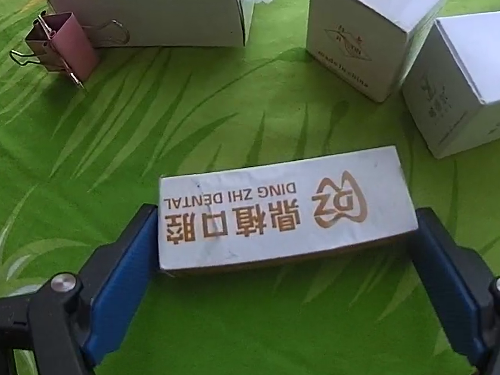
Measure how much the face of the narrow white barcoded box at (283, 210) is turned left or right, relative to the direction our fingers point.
Right by 1 deg.
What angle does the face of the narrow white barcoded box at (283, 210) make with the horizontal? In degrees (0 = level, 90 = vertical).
1 deg.
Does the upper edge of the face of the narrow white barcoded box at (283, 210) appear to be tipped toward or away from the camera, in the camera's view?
Away.
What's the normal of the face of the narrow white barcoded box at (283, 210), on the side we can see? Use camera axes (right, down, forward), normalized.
x=-0.08, y=-0.31, z=-0.95
